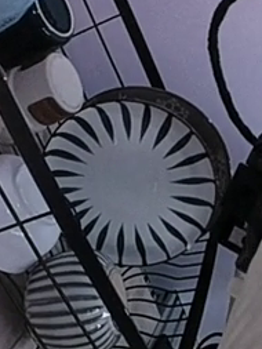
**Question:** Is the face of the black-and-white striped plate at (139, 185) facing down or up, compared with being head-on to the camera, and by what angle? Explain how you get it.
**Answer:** Normal (right, down, forward): (-0.21, 0.35, -0.91)
Result: down by 22 deg

